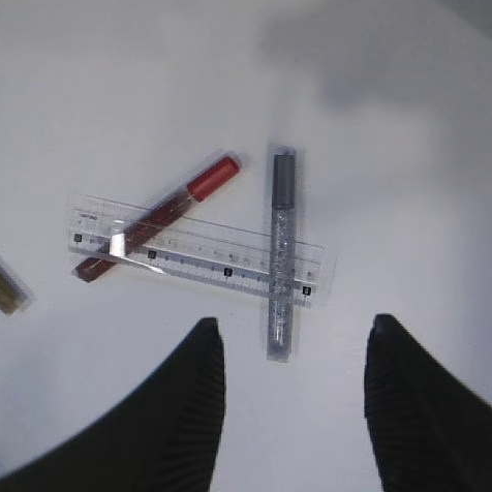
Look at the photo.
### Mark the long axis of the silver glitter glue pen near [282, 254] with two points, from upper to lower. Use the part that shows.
[286, 151] and [278, 361]

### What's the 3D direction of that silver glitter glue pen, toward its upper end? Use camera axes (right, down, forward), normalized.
[0.03, -0.99, -0.17]

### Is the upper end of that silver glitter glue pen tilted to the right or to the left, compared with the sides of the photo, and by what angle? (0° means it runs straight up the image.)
2 deg to the right

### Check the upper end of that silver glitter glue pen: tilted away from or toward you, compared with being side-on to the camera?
Toward me

